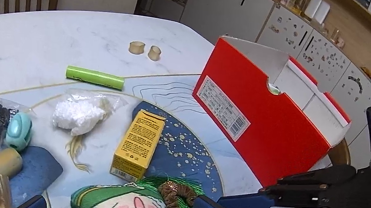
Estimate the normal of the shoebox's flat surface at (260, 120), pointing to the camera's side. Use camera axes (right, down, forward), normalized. x=-0.73, y=0.09, z=-0.68
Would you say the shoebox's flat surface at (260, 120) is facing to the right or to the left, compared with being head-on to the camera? To the left.
